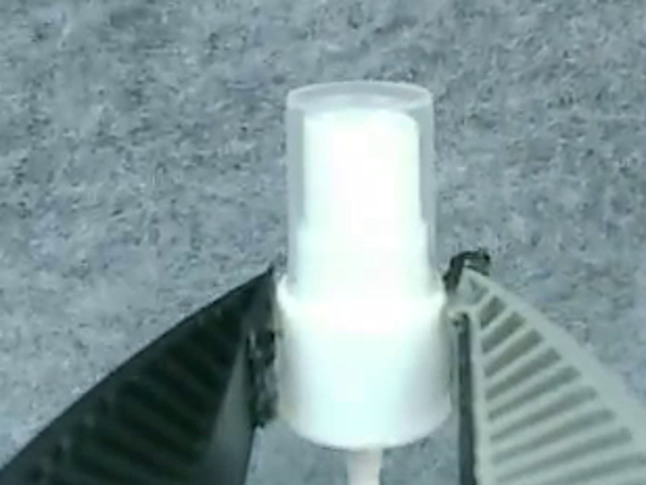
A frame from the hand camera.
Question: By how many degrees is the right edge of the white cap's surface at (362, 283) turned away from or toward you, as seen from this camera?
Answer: Toward me by 4°.

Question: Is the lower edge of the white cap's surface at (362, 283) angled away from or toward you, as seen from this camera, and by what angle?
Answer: Away from me by 9°.

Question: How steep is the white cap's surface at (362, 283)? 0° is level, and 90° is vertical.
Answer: 5°.

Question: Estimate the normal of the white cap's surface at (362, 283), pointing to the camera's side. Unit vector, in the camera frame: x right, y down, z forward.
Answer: x=-0.12, y=0.11, z=-0.99

